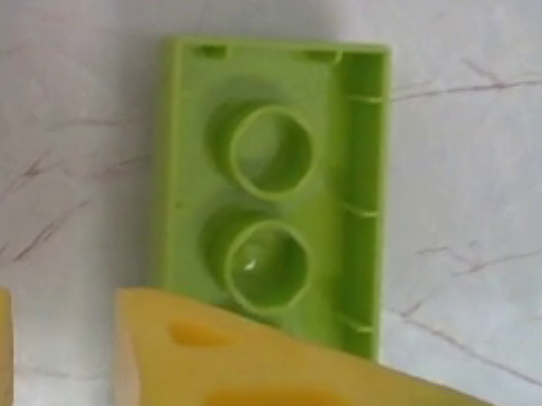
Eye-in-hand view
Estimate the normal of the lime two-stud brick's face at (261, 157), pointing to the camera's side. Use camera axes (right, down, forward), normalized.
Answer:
(0.41, 0.16, -0.90)
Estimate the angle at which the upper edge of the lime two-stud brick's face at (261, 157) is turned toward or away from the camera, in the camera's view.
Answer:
7 deg toward.
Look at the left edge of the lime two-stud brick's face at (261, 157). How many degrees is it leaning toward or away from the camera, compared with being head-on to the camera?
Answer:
24 deg toward.
